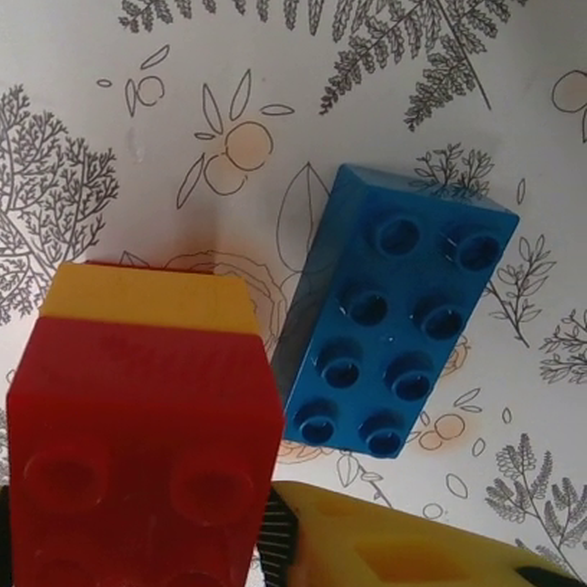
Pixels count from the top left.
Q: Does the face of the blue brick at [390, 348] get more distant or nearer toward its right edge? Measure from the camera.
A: more distant
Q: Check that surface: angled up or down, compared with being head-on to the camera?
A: down
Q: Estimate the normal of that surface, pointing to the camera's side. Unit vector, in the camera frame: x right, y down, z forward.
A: (0.17, 0.43, -0.89)
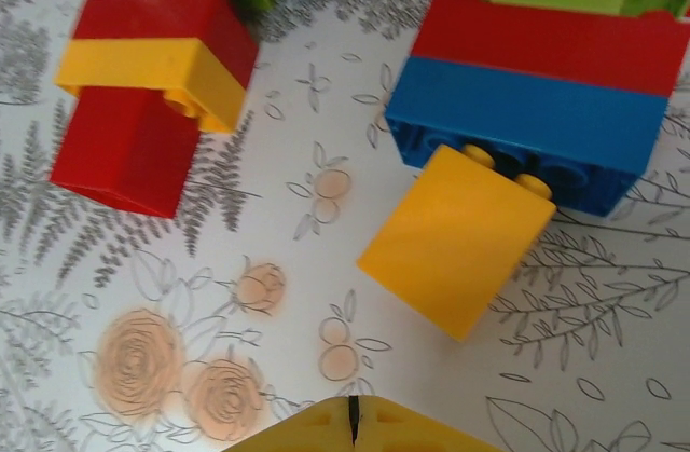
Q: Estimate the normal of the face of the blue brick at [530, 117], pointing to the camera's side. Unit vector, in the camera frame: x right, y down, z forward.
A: (-0.30, -0.28, -0.91)
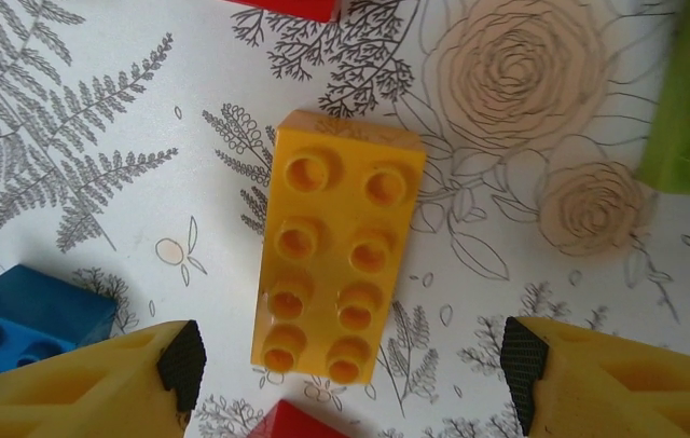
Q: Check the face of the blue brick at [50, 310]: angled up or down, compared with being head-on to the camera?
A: up
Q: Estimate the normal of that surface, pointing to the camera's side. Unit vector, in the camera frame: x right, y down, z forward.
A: (0.38, -0.83, -0.41)
